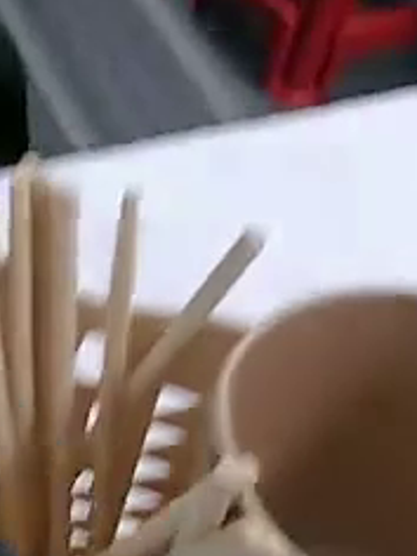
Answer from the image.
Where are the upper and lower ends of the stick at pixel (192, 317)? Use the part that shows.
(257, 235) and (129, 396)
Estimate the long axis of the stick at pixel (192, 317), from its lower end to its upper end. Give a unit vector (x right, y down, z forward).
x=0.48, y=-0.66, z=-0.58
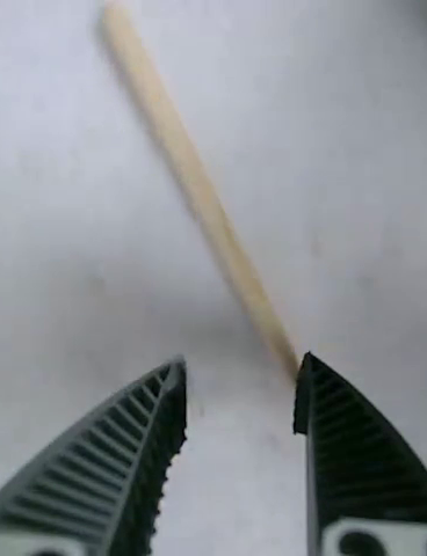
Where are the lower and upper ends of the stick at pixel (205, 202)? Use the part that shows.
(293, 377) and (106, 4)
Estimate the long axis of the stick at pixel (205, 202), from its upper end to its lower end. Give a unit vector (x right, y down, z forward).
x=0.45, y=0.89, z=0.12
